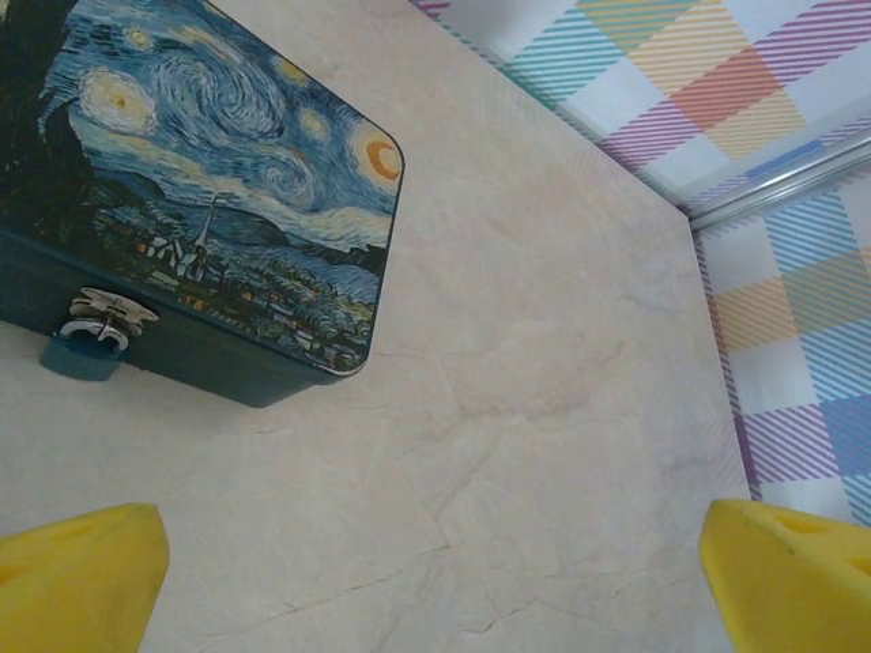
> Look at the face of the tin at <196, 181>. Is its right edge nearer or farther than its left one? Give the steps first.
Normal (right, down, forward): x=0.66, y=-0.28, z=-0.70
Result: farther
